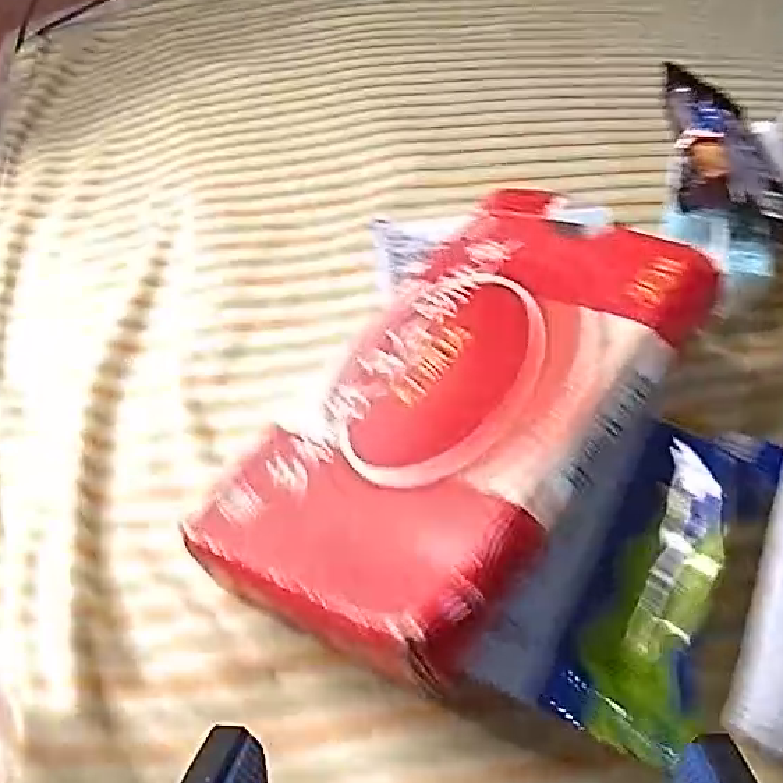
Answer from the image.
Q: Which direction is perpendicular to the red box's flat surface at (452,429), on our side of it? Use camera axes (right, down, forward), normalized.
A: [-0.33, -0.73, -0.60]
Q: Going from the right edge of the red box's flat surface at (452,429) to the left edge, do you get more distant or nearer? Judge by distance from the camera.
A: more distant
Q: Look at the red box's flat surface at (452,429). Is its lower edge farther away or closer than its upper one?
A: closer
